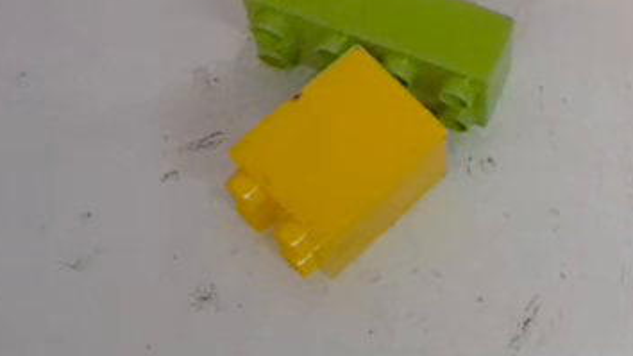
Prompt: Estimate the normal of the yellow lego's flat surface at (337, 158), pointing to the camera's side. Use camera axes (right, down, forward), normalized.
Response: x=-0.08, y=-0.33, z=-0.94

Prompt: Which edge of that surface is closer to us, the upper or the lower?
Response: Lower

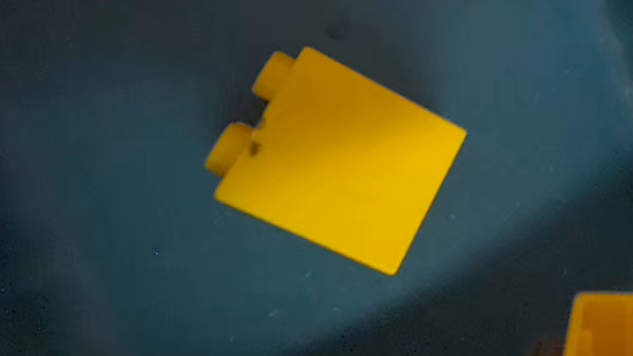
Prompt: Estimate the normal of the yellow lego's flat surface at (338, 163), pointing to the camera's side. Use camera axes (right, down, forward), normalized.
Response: x=0.01, y=0.09, z=-1.00

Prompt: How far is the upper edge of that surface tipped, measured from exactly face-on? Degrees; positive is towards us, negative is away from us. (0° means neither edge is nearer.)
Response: 5

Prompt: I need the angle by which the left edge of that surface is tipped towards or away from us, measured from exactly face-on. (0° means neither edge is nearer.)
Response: 2° towards

